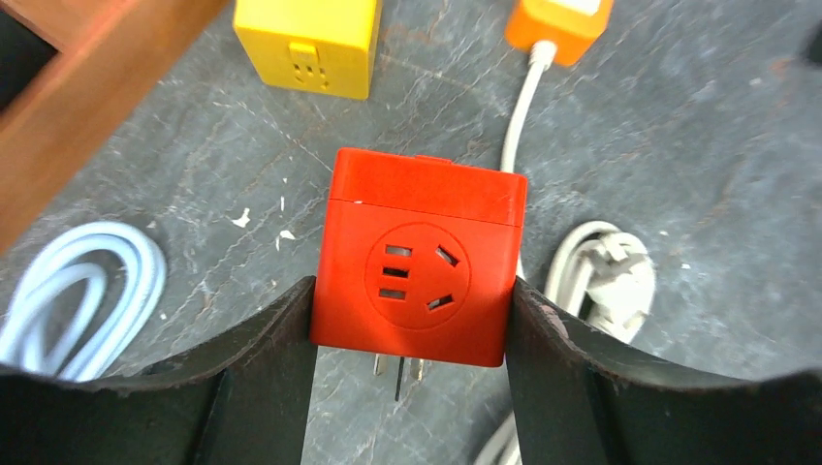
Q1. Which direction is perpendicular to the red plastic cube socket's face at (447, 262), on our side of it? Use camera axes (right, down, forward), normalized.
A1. x=0.05, y=0.00, z=-1.00

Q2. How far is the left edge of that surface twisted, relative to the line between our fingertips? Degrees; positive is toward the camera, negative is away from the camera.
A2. 4

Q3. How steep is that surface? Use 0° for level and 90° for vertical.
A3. 6 degrees

